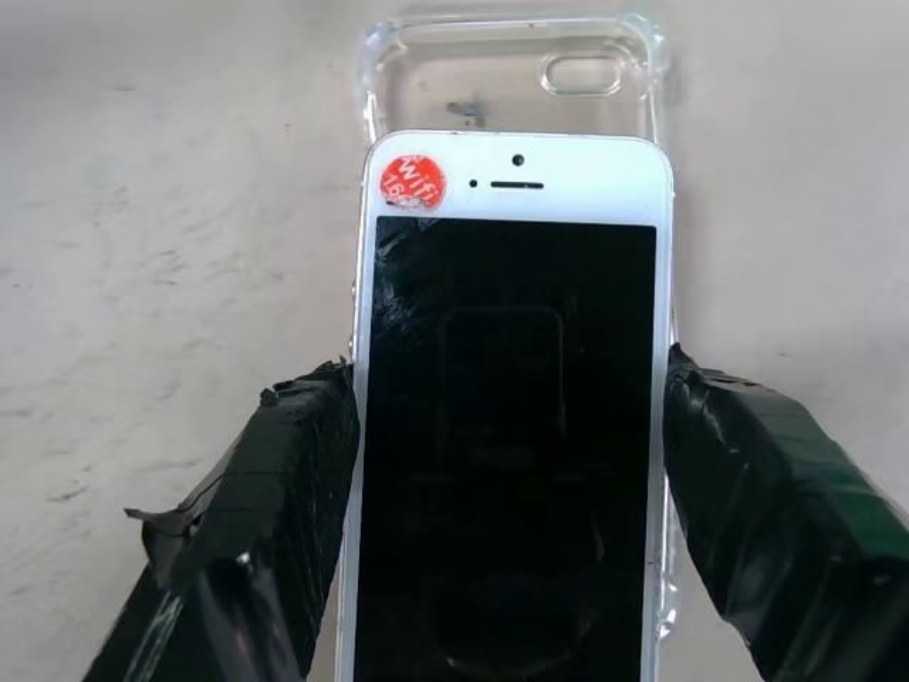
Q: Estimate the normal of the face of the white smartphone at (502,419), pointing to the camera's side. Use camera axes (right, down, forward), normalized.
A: x=-0.03, y=-0.06, z=-1.00
